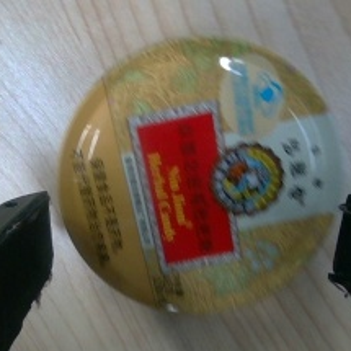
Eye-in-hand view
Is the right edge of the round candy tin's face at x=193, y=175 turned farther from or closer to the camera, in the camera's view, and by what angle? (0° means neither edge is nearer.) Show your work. Normal (right, down, forward): [0.07, 0.23, -0.97]
Result: 7 degrees farther.
